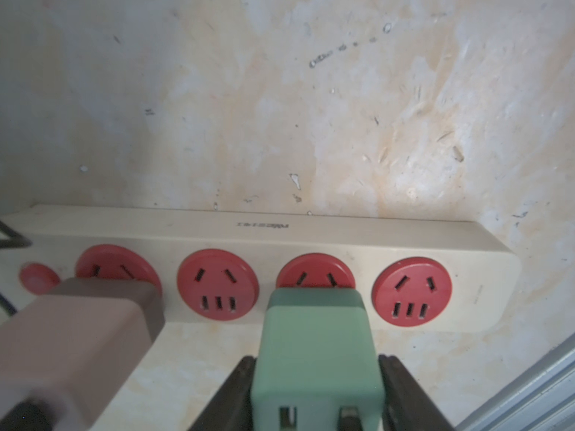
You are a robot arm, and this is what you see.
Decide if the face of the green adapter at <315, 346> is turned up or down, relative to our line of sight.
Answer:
Up.
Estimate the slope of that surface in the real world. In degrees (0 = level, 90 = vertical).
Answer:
88 degrees.
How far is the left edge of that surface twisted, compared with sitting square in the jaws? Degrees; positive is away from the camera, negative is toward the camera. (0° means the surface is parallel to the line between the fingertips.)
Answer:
-2
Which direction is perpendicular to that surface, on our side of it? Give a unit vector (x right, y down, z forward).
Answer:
[-0.01, -0.90, -0.43]
